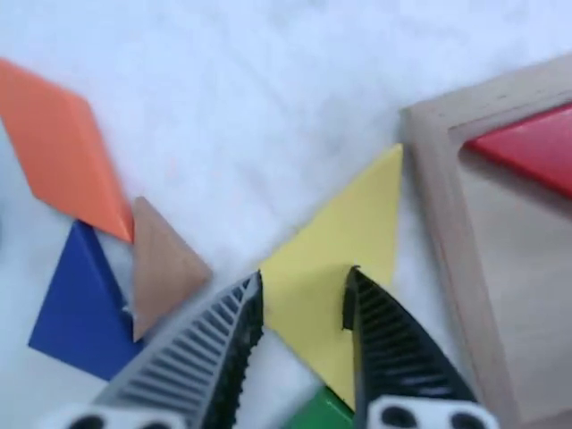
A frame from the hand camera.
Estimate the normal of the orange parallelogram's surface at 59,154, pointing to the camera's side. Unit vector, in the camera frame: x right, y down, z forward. [-0.04, 0.16, -0.99]
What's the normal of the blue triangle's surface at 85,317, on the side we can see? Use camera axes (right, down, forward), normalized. [-0.02, 0.15, -0.99]
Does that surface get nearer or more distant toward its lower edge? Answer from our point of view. more distant
